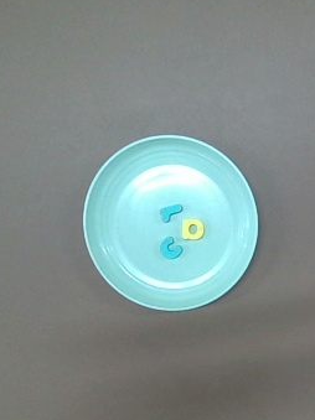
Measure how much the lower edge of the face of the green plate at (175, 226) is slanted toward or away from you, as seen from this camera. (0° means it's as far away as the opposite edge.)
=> 3 deg away.
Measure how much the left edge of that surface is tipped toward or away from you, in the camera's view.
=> 5 deg away.
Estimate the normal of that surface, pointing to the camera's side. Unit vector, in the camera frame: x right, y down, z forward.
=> (-0.13, 0.01, -0.99)
